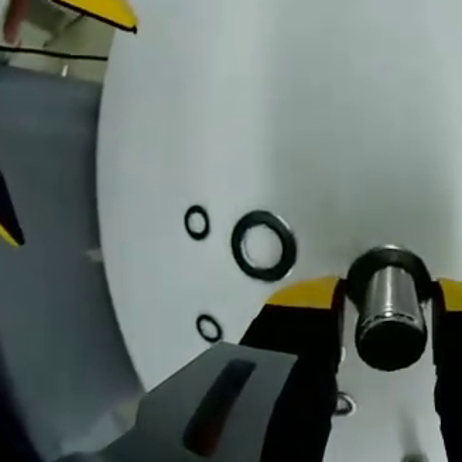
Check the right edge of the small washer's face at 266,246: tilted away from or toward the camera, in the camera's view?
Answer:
Toward the camera.
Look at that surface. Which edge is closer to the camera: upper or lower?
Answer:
The upper edge.
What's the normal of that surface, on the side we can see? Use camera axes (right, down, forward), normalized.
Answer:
(-0.52, 0.11, -0.85)
